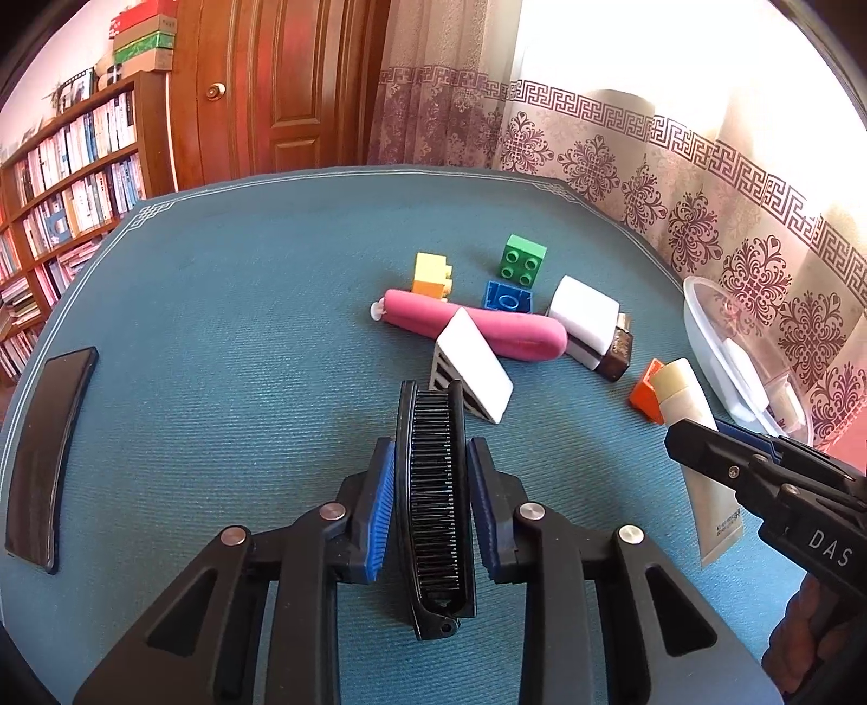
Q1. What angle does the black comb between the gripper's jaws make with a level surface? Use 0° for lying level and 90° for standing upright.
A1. 12 degrees

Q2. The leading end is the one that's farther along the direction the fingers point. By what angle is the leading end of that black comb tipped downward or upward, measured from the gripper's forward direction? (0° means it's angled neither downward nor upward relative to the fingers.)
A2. Upward by 46 degrees

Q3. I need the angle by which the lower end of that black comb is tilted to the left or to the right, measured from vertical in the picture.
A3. To the right by 3 degrees

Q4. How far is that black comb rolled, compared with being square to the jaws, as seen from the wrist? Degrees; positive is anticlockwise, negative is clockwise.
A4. 4

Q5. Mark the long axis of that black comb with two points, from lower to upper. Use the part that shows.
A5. 442,639 and 427,380

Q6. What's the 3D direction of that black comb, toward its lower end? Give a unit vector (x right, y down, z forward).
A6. [0.06, 0.86, -0.51]

